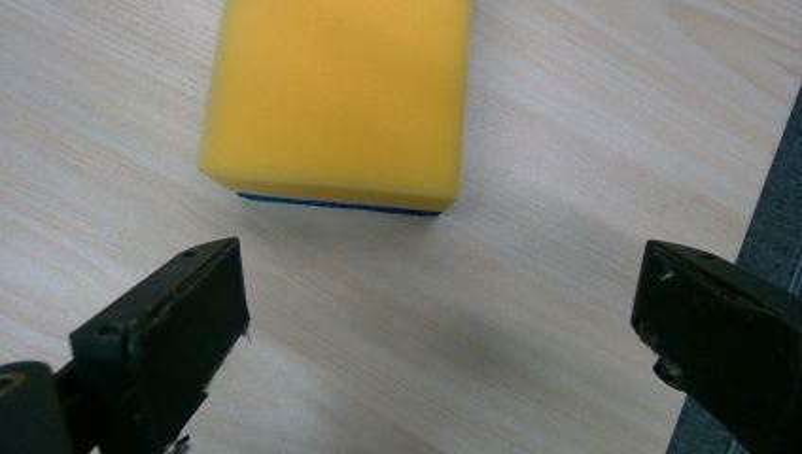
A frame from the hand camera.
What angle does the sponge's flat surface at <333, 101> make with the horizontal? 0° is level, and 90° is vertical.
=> 2°
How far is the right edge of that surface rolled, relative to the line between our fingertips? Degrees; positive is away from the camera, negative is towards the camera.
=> 2
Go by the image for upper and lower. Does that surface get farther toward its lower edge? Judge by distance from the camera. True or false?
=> false
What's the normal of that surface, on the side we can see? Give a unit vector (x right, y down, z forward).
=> (0.04, -0.12, -0.99)
